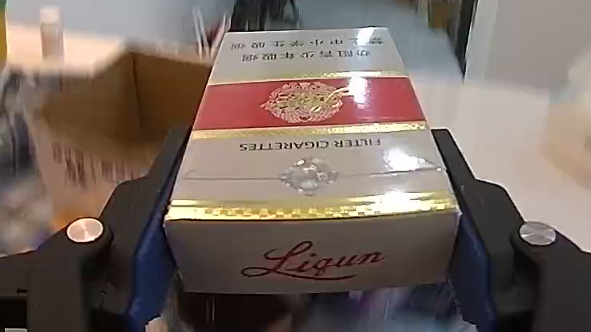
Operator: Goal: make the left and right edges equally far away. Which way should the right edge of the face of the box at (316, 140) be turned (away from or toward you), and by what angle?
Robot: Turn it 3 degrees away from me
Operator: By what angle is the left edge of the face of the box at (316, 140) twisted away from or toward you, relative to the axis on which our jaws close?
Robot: 3 degrees away
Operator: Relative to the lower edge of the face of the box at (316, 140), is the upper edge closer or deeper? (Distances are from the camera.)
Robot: Deeper
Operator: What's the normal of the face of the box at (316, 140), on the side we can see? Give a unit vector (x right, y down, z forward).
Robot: [-0.05, -0.74, -0.67]
